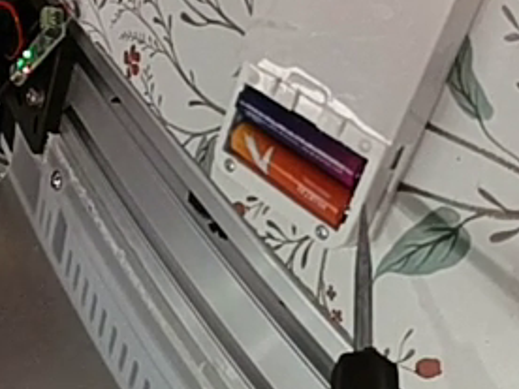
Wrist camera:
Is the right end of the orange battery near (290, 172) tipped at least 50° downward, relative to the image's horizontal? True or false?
false

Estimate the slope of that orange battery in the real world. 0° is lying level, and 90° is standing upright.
7°

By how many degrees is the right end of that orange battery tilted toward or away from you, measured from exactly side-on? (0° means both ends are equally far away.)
34° toward

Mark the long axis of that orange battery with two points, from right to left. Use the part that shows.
(348, 213) and (232, 131)

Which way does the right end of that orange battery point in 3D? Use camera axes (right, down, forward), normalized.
x=0.66, y=0.50, z=-0.56

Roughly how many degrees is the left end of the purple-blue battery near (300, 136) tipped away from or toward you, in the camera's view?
36° away

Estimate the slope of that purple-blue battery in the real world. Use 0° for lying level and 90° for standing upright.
6°

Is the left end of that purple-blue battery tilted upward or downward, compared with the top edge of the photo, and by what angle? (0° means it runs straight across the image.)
33° up

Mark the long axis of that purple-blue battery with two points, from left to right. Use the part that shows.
(238, 97) and (362, 176)

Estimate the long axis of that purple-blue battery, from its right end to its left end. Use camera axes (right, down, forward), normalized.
x=-0.66, y=-0.49, z=0.58

